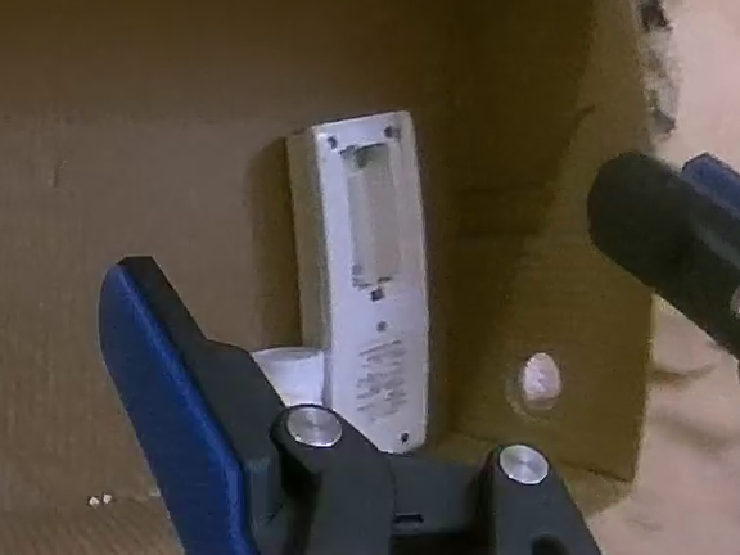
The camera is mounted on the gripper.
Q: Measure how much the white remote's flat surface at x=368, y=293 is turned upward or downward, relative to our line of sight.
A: down by 4°
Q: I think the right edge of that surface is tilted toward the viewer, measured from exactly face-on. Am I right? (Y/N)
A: N
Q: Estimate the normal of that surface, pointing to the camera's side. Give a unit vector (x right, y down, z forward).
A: (0.62, 0.03, -0.79)
